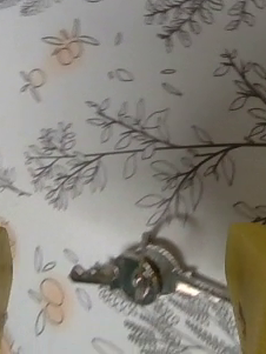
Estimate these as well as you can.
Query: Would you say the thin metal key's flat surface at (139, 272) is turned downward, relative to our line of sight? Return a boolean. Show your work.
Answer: Normal (right, down, forward): (-0.52, 0.20, -0.83)
Result: True
